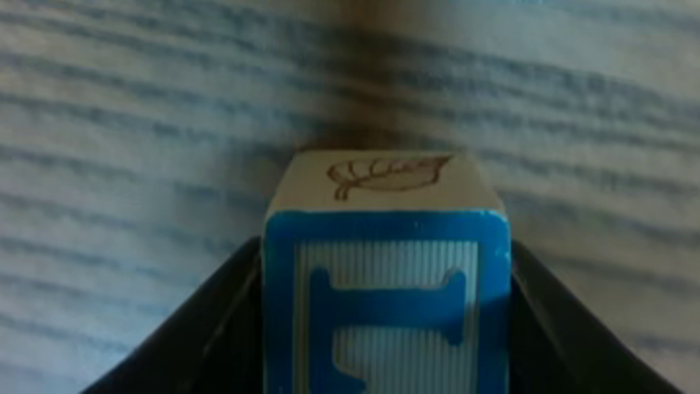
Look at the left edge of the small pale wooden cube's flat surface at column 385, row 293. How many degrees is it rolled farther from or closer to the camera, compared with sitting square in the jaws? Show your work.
Normal (right, down, forward): (-0.03, 0.30, -0.95)
Line between the fingertips: (1.00, 0.01, -0.05)
Result: Closer by 1°.

